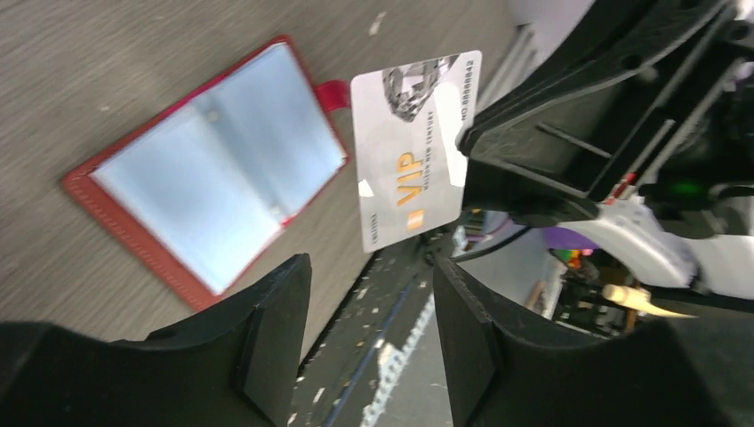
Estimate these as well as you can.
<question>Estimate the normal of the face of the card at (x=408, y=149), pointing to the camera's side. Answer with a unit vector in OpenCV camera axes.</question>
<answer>[0.46, 0.52, -0.72]</answer>
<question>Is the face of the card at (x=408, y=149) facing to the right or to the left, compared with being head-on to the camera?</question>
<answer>Right</answer>
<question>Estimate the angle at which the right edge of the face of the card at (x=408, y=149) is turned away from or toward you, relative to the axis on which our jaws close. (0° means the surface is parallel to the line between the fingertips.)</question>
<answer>27 degrees away</answer>
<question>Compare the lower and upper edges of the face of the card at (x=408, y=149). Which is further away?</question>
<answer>Lower</answer>
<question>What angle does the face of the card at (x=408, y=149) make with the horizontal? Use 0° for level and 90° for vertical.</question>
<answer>31 degrees</answer>
